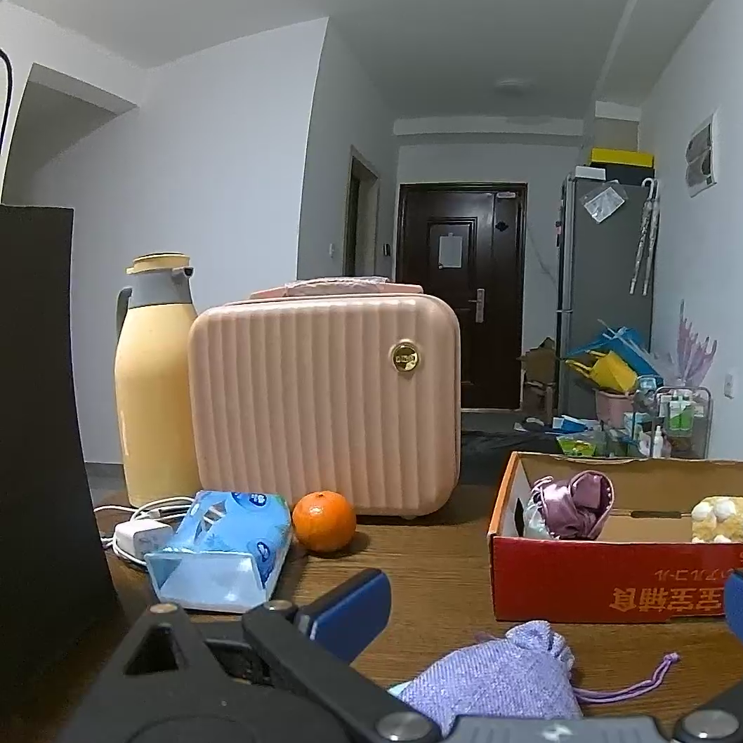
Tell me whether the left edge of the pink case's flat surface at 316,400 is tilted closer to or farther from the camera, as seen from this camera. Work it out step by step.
Normal (right, down, forward): x=-0.21, y=0.12, z=-0.97
Result: farther
